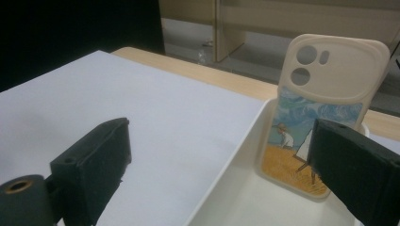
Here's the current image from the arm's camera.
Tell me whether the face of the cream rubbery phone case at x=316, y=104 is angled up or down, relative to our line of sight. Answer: down
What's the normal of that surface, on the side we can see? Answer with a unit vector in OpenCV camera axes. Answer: (-0.54, 0.26, -0.80)
